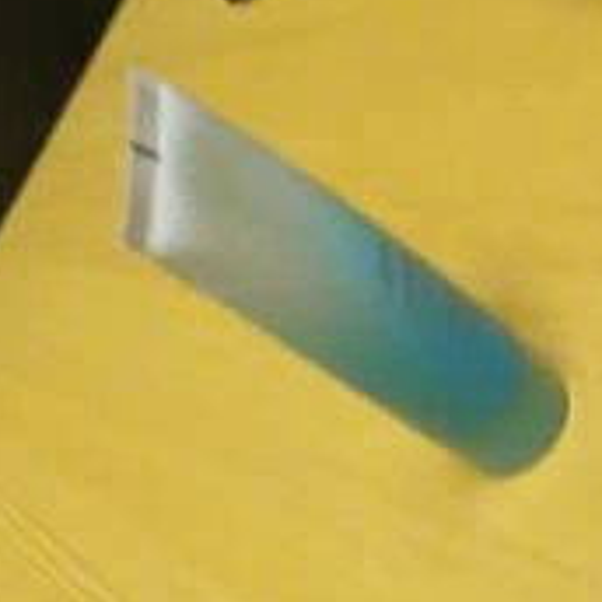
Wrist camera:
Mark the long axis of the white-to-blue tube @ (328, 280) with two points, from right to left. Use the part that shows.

(547, 449) and (95, 126)

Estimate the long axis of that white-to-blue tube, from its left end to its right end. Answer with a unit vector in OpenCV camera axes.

[0.60, 0.44, 0.66]

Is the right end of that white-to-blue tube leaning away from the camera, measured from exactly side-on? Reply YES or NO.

YES

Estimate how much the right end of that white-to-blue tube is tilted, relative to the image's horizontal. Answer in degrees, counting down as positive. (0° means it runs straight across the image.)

36

